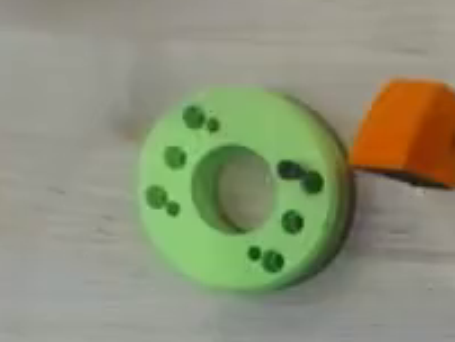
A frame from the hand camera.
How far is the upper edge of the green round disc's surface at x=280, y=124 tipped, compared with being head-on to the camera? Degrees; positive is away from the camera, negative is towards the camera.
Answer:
8
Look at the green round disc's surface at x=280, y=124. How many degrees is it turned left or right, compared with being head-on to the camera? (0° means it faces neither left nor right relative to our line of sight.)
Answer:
left by 24 degrees
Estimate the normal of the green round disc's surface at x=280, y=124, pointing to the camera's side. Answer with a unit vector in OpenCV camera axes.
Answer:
[-0.46, -0.08, -0.88]
